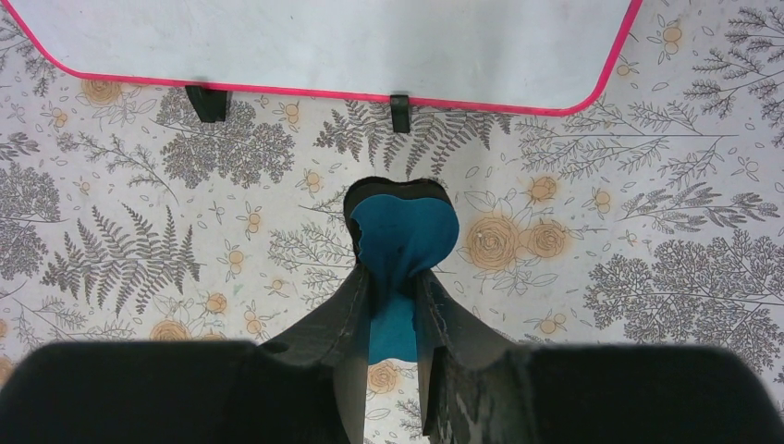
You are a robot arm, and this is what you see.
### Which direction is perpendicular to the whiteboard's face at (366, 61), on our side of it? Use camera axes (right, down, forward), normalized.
x=-0.16, y=0.78, z=-0.61

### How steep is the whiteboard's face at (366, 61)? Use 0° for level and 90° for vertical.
51°

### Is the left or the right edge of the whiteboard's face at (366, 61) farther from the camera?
left

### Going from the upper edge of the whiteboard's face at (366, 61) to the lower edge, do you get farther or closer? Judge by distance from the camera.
farther

